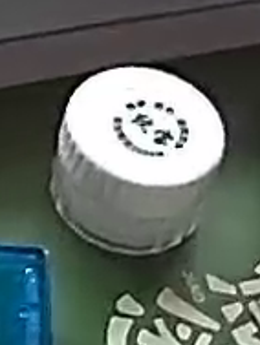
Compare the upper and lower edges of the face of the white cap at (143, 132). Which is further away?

Upper

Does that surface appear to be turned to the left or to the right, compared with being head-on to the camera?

Right

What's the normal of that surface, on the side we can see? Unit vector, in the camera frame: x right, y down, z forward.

[0.19, -0.63, -0.75]

